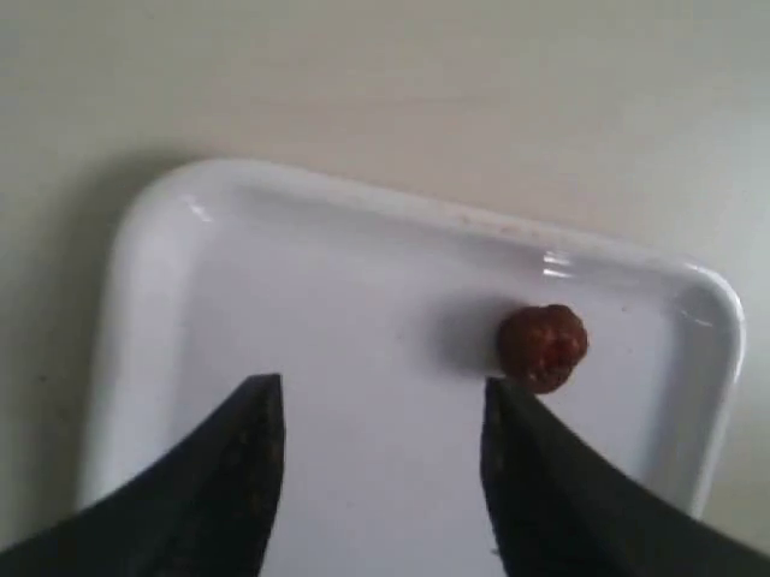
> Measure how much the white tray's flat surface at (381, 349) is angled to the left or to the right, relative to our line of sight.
right by 15°
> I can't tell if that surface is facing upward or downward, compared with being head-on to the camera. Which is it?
down
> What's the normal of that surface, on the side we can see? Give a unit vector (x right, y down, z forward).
[0.25, 0.22, -0.94]
